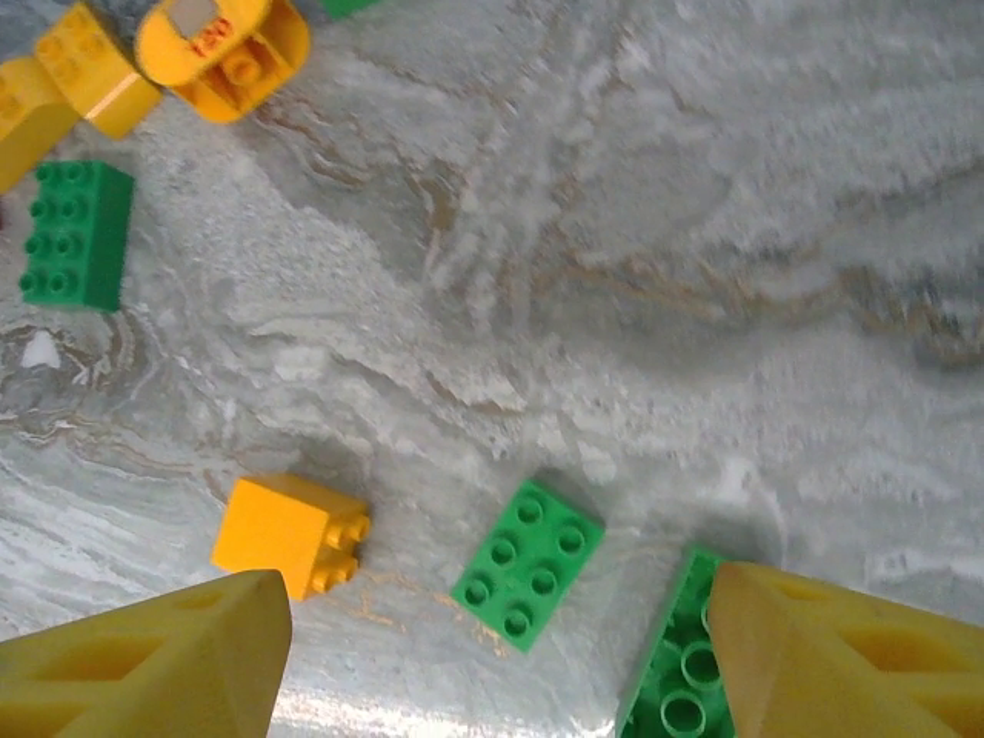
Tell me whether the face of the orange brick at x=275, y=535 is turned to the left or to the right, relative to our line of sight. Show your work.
Normal (right, down, forward): [-0.21, -0.13, -0.97]
Result: left
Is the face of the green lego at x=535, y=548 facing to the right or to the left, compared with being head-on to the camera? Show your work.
Normal (right, down, forward): [-0.21, -0.13, -0.97]
Result: left
